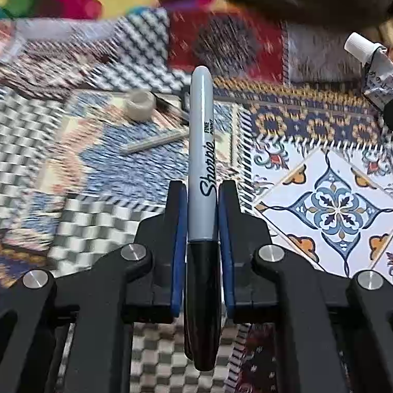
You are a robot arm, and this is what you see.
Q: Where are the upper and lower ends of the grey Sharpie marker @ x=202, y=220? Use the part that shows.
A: x=200, y=66 and x=204, y=370
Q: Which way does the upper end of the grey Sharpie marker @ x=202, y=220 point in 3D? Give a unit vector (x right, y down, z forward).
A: (0.00, -0.92, 0.39)
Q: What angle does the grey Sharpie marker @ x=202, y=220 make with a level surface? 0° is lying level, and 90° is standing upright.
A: 8 degrees.
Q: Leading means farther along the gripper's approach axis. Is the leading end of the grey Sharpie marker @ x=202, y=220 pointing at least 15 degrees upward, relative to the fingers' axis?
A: Yes.
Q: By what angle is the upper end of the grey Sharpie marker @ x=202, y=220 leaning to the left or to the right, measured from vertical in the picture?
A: 1 degree left.
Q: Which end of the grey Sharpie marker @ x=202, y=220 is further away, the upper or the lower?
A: Upper.
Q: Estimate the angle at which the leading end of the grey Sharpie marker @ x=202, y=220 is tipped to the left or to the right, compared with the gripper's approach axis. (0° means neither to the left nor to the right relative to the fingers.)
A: 1 degree left.
